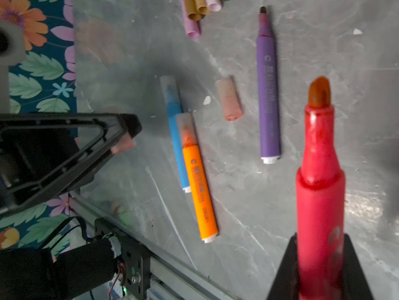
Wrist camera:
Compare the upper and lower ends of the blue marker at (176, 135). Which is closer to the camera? lower
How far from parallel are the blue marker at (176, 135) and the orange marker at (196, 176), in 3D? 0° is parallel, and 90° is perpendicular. 3 deg
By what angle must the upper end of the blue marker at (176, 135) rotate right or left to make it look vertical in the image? turn it 8 deg right
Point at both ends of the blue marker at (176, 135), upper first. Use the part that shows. (167, 75) and (185, 193)
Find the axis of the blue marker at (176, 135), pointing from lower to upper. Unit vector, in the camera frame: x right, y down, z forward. (-0.17, -0.97, 0.18)
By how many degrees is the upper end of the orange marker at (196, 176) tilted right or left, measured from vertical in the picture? 12 deg left
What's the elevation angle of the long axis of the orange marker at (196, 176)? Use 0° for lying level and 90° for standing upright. 0 deg
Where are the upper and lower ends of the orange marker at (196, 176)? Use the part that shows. (182, 113) and (211, 241)
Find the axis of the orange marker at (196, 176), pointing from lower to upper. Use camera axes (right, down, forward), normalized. (-0.23, -0.95, 0.20)
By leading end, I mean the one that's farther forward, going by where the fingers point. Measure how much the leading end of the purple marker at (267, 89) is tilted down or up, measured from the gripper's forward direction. 63 deg up
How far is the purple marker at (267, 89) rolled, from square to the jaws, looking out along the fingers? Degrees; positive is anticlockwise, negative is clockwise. 3
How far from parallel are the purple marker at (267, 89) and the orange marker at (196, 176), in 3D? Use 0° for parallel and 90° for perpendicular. 18 deg
